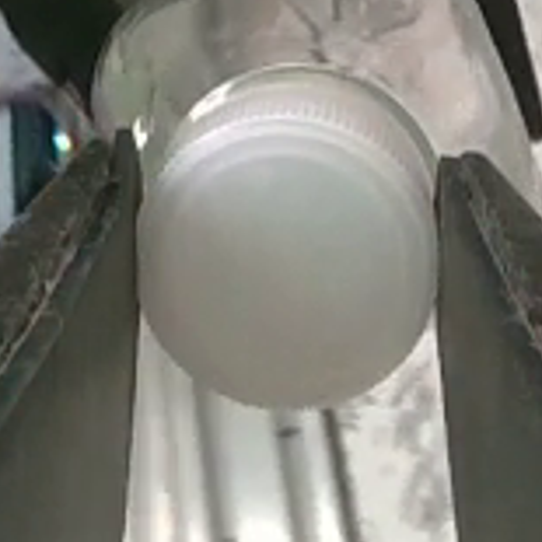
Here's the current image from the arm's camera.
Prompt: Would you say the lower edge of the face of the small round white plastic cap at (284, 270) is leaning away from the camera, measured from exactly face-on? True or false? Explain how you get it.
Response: Normal (right, down, forward): (0.02, 0.52, -0.85)
Result: true

